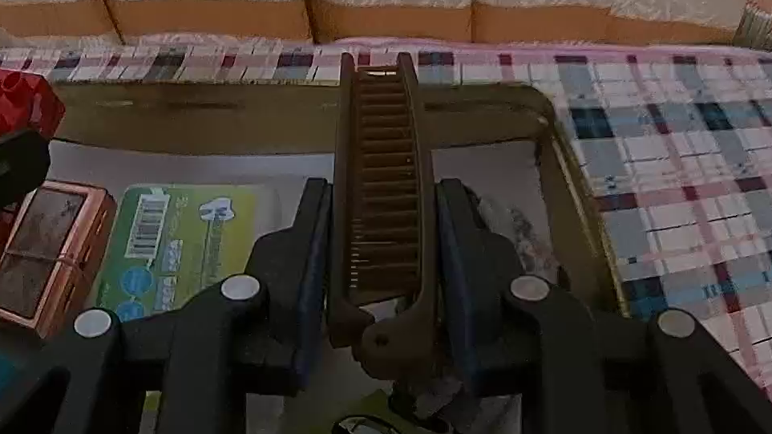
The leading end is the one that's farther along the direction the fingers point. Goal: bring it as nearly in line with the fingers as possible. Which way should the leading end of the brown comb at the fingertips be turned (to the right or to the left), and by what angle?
0°
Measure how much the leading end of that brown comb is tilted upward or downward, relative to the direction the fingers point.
32° up
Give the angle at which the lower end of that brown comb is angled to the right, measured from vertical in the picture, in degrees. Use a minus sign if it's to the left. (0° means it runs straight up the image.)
0
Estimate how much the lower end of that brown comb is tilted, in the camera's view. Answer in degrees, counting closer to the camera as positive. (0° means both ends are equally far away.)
29
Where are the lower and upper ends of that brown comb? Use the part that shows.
(380, 378) and (381, 53)
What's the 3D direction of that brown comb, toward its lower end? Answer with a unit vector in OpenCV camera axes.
(0.00, 0.90, -0.44)
